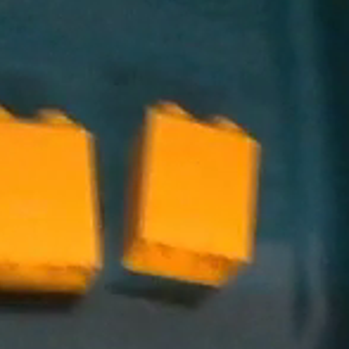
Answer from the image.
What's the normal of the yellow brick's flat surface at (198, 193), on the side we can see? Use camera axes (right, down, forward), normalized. [0.25, -0.36, -0.90]
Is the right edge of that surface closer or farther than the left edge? Farther
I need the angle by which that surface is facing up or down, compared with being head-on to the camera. Up by 21 degrees
